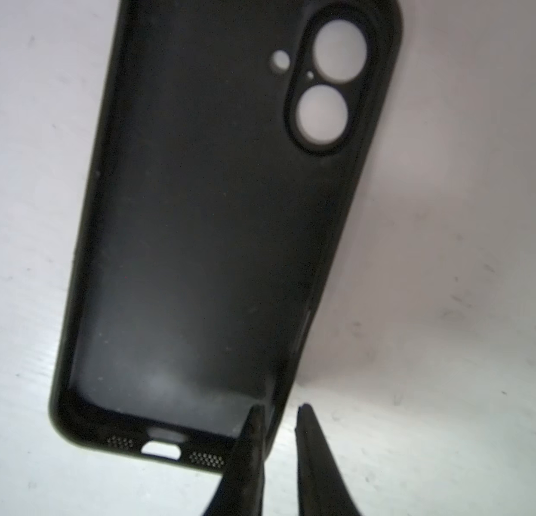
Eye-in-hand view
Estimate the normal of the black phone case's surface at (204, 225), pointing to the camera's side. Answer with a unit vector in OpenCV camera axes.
[0.03, 0.20, -0.98]
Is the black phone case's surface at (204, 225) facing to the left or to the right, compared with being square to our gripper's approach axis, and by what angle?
right by 4 deg
